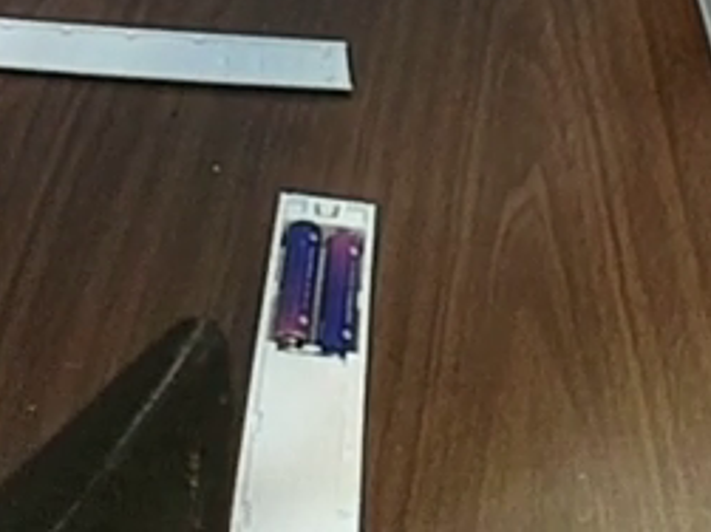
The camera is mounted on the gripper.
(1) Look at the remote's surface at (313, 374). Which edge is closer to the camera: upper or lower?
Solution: the lower edge
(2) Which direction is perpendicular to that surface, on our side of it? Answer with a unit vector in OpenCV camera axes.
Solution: (0.09, -0.64, -0.76)
